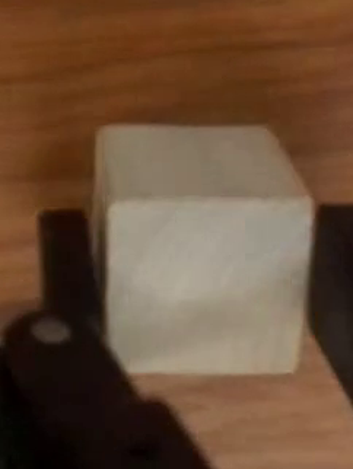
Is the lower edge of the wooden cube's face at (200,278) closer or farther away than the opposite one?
farther away

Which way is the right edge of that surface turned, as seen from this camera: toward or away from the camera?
away

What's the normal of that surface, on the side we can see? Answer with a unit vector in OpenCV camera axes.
x=0.15, y=0.34, z=-0.93

